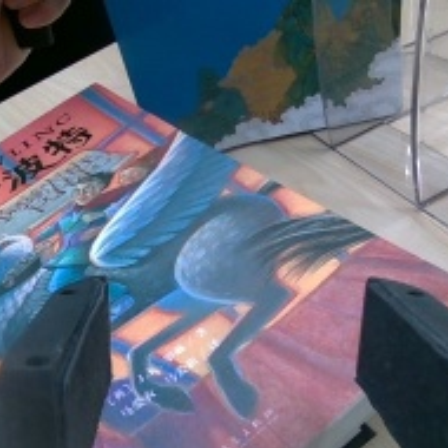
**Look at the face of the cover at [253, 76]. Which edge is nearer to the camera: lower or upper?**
the upper edge

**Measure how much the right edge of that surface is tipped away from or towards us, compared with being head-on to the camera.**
10 degrees away from us

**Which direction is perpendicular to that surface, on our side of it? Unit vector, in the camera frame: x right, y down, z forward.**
[0.12, 0.53, -0.84]

